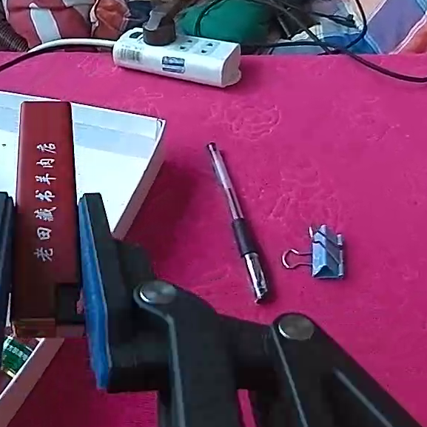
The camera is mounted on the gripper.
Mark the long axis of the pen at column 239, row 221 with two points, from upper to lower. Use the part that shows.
column 210, row 142 and column 264, row 300
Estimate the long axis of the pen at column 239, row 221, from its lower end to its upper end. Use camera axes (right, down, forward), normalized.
(-0.24, -0.73, 0.64)
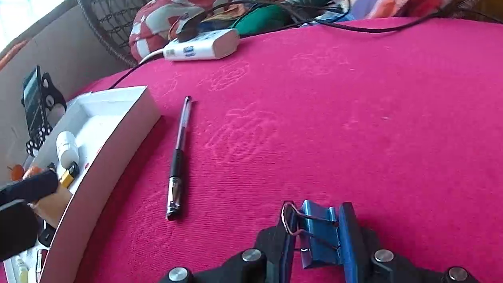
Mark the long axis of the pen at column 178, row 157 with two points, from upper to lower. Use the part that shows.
column 188, row 96 and column 173, row 220
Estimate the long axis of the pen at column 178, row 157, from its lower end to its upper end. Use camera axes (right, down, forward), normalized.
(-0.11, -0.67, 0.73)
